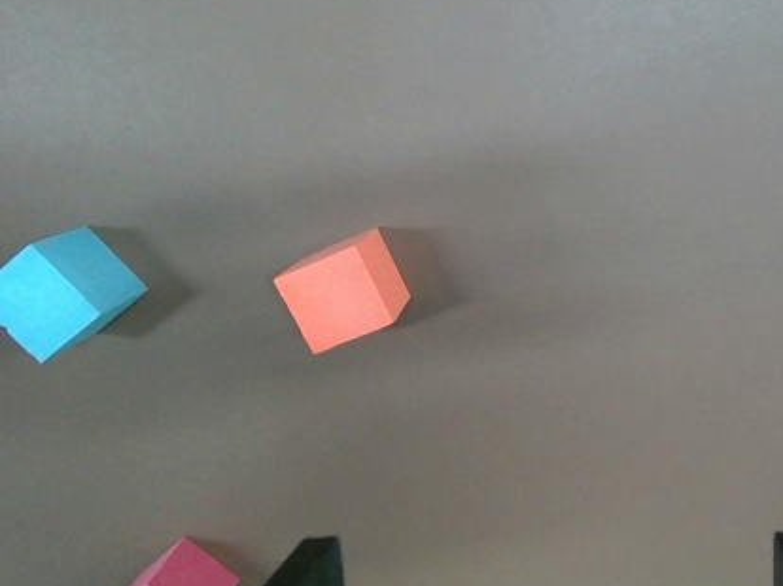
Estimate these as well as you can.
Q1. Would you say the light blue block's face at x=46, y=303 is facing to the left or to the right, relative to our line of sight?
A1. Left.

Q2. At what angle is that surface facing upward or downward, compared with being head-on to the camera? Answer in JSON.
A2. {"direction": "down", "degrees": 21}

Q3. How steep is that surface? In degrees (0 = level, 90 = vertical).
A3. 1°.

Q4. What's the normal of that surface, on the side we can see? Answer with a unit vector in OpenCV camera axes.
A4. x=-0.21, y=0.30, z=-0.93

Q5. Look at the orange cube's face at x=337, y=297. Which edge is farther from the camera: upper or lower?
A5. Lower.

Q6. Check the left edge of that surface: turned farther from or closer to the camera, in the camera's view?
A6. Farther.

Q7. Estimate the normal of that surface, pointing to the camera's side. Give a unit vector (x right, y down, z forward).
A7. x=-0.23, y=0.29, z=-0.93

